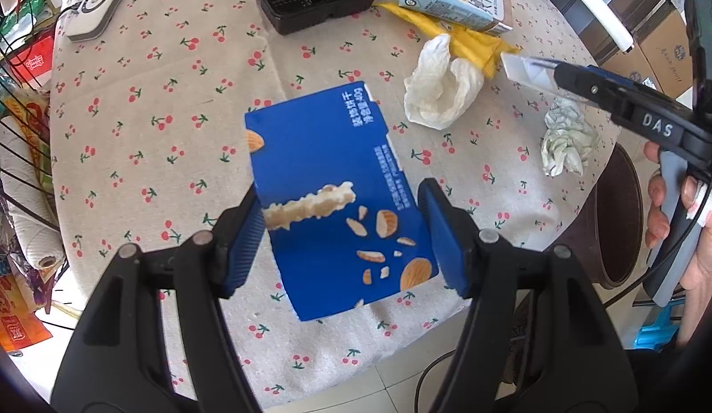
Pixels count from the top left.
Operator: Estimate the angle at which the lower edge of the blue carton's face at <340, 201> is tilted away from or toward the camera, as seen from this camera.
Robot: 5 degrees toward
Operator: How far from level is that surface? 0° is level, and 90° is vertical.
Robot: 9 degrees
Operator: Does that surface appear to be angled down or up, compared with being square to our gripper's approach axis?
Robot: up
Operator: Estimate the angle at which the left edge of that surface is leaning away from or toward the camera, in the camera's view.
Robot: 2 degrees toward
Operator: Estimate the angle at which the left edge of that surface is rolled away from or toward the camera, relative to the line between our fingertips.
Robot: 2 degrees toward
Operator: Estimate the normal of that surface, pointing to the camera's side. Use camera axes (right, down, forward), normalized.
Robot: x=0.09, y=-0.07, z=-0.99
